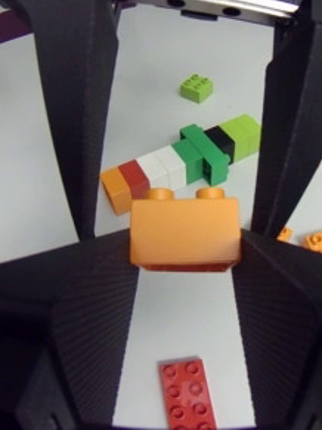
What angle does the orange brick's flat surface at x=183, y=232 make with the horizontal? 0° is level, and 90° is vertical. 25°
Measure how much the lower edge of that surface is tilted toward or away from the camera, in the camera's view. 6° toward
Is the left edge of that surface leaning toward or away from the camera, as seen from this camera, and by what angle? 2° away
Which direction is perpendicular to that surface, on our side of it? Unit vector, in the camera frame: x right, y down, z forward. x=-0.09, y=-0.16, z=-0.98
